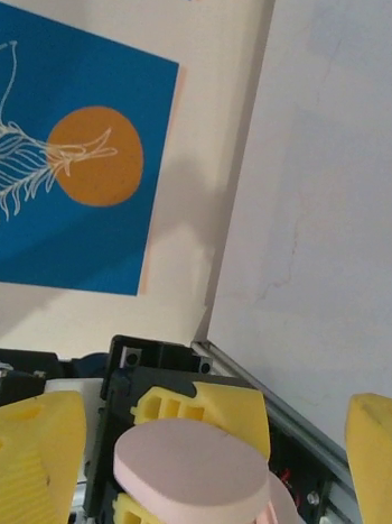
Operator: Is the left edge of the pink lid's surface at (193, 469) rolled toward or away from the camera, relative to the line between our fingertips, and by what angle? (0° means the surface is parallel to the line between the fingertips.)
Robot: 1 degree toward the camera
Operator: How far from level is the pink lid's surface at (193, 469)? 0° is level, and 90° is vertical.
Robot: 79 degrees
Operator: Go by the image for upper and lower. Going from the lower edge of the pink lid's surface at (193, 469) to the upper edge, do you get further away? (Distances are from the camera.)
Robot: yep
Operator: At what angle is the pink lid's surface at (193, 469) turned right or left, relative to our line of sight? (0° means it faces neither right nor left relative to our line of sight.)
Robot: 1 degree right
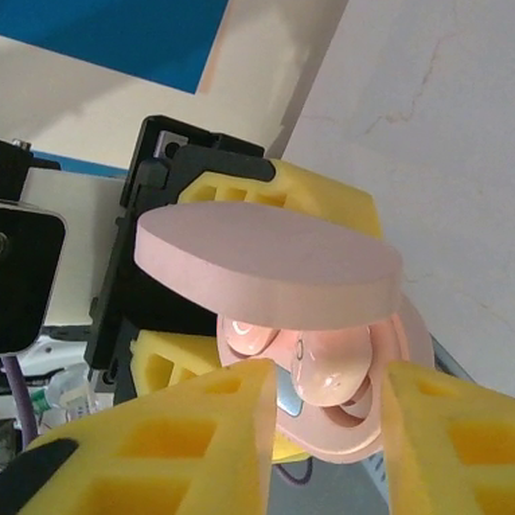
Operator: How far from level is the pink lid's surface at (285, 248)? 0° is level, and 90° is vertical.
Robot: 78 degrees
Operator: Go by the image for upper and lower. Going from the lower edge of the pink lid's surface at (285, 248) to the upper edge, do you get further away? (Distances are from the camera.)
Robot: yep
